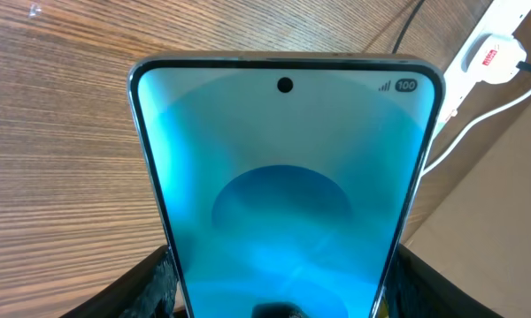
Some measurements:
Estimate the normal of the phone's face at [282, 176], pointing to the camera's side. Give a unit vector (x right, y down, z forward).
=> (-0.05, 0.45, -0.89)
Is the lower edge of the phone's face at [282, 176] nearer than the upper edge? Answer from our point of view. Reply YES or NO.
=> NO
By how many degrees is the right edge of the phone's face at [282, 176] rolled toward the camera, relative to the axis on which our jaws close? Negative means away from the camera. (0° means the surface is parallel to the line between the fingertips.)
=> 0
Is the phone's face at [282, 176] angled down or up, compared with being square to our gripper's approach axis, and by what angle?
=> down by 1 degree
